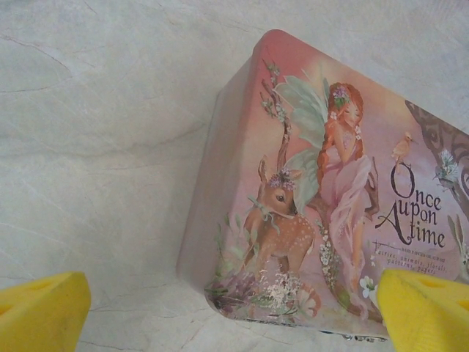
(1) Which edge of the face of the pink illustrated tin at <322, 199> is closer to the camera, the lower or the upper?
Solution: the lower edge
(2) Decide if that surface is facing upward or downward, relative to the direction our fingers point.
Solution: upward
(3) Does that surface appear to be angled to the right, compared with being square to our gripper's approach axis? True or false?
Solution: true
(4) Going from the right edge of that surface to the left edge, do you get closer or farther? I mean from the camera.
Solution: closer
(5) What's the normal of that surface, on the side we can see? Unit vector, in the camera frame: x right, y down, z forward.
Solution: (0.43, -0.17, -0.89)
